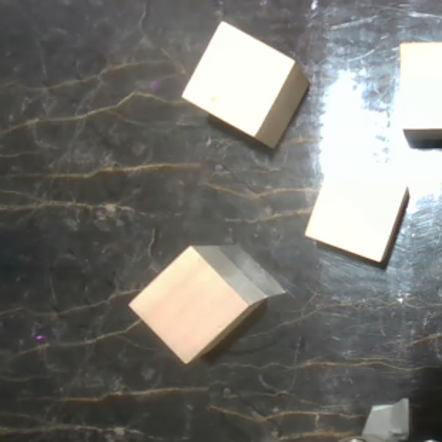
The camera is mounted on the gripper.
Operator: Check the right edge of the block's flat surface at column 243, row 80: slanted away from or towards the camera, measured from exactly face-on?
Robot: towards
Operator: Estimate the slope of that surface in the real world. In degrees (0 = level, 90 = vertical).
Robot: 0°
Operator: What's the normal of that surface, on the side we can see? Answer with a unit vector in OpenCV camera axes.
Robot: [-0.29, -0.04, -0.96]
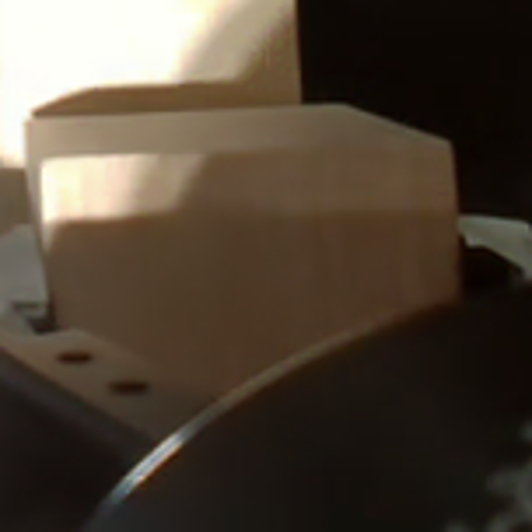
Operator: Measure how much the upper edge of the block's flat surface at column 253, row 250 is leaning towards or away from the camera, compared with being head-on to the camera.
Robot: towards by 7°
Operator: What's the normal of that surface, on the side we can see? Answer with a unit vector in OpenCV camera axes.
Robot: [0.13, 0.13, -0.98]
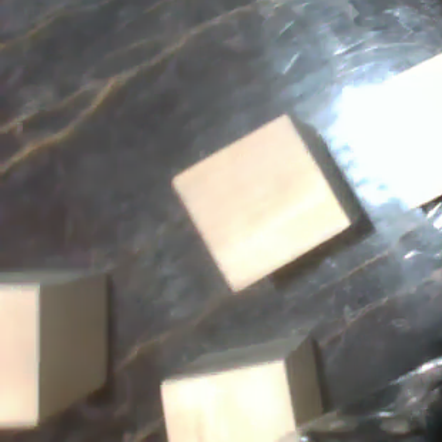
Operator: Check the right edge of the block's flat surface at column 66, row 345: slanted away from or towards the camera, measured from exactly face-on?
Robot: away
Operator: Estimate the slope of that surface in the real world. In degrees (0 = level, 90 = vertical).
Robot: 77°
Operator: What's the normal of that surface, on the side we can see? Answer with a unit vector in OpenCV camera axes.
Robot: [0.85, -0.01, -0.52]
